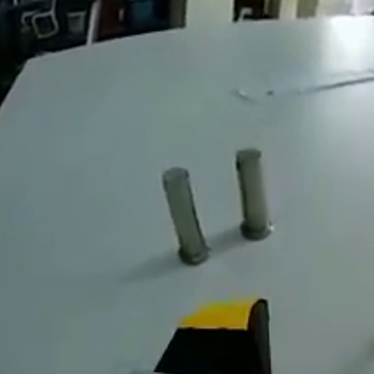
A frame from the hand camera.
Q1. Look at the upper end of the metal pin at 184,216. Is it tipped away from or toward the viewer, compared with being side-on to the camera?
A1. Toward

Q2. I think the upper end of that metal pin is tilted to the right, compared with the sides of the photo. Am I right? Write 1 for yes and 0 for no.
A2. 0

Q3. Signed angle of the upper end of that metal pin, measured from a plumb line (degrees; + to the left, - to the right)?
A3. 0

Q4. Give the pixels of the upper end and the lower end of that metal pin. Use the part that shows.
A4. 173,167 and 197,264

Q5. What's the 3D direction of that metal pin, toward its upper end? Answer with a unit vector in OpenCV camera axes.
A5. x=-0.17, y=-0.84, z=-0.51

